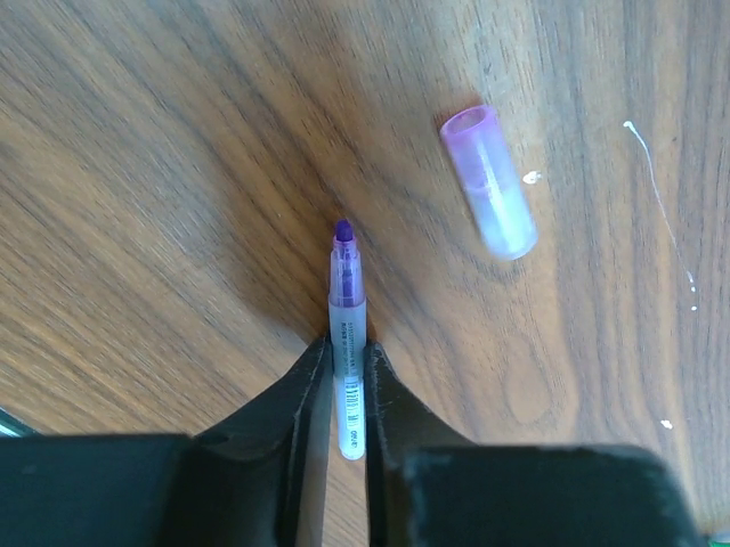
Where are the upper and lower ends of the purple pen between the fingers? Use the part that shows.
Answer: (346, 220) and (350, 459)
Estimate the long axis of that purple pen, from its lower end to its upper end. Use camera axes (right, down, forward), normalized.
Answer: [0.01, -0.83, -0.55]
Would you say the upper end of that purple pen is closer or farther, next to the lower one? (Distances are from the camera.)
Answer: closer
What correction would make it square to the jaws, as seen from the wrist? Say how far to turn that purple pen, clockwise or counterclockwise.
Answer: 0 degrees
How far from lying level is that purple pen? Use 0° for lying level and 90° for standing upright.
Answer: 4 degrees
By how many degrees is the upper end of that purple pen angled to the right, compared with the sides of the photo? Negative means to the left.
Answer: -1
